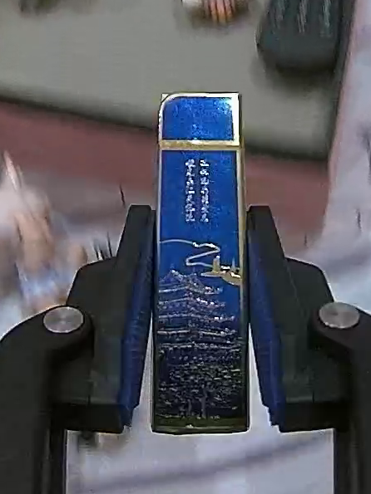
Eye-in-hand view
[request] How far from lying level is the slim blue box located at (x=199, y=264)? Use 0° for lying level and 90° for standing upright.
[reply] 8 degrees
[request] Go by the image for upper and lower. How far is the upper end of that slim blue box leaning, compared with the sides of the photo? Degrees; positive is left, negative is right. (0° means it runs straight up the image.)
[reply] -1
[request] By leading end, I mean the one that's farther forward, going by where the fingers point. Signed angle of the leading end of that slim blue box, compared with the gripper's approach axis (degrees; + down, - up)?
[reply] -43
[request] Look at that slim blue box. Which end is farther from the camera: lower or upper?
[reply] upper
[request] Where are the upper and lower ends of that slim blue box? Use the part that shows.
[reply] (x=202, y=93) and (x=196, y=433)
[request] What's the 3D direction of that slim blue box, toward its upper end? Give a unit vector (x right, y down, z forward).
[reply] [0.03, -0.96, 0.26]
